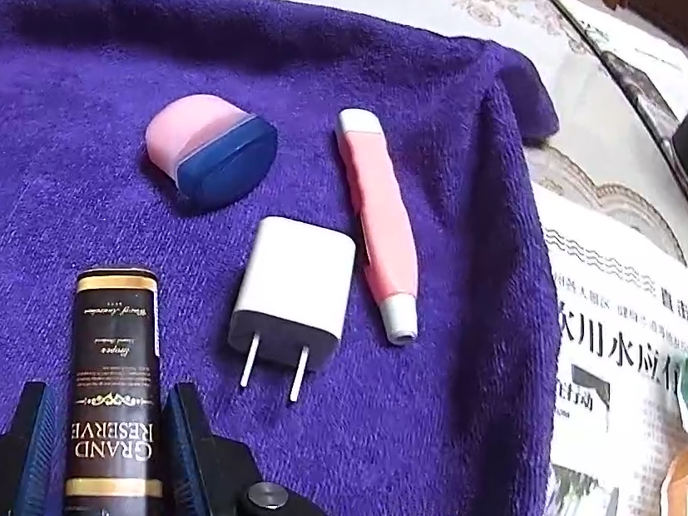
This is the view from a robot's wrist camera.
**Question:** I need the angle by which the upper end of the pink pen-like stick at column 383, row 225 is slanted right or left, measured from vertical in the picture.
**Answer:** left by 13°

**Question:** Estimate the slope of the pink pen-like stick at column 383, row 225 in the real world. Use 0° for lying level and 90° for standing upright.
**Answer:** 3°

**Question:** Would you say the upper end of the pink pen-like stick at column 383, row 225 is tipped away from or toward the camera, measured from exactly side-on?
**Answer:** away from the camera

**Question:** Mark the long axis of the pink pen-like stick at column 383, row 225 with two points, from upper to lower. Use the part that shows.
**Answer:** column 352, row 107 and column 405, row 344

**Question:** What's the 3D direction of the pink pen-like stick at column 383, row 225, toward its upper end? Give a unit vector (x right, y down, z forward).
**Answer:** [-0.13, -0.85, 0.50]

